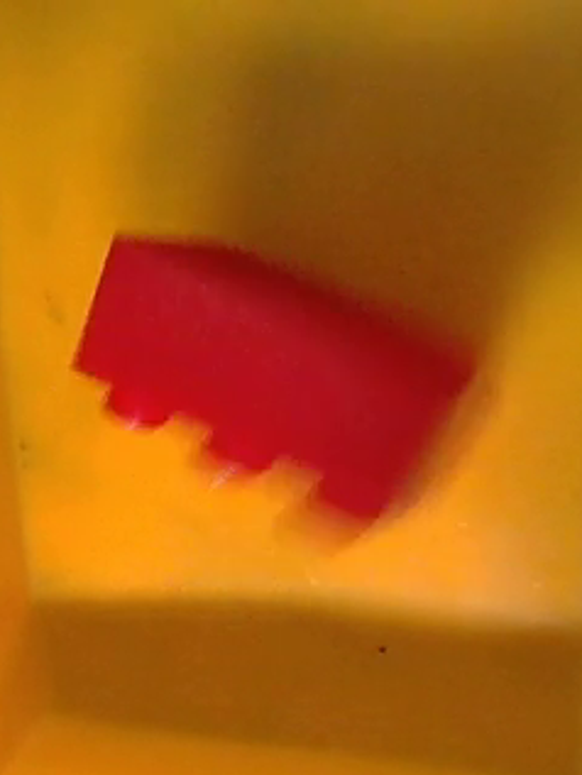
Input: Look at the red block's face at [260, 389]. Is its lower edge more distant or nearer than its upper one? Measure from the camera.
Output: more distant
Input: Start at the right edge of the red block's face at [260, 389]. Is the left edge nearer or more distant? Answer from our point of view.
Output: more distant
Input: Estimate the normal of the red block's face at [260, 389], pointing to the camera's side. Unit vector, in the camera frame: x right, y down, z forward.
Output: (-0.22, 0.17, -0.96)
